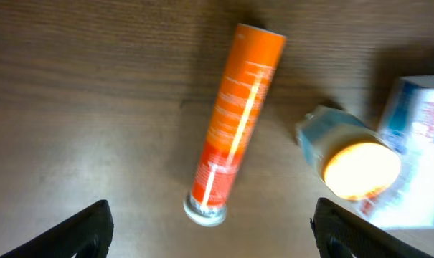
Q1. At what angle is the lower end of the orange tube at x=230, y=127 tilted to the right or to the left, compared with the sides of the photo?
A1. to the left by 17°

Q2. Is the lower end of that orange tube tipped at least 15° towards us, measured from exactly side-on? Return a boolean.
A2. false

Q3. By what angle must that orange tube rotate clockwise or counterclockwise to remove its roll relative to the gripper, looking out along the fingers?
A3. turn it counterclockwise by 14°

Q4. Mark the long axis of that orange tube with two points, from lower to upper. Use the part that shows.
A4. x=200, y=224 and x=261, y=29

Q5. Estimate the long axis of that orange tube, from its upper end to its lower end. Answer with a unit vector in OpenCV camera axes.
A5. (-0.25, 0.87, 0.43)

